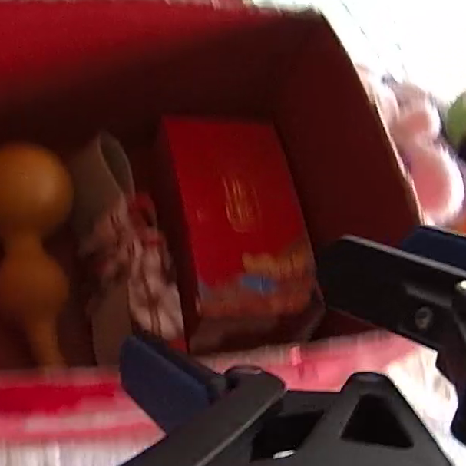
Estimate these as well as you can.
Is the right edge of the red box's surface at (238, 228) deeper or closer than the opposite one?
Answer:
deeper
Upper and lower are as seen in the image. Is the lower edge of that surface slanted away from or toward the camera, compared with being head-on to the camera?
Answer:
toward
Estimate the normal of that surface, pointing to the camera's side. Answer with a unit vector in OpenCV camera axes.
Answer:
[0.40, -0.48, -0.78]
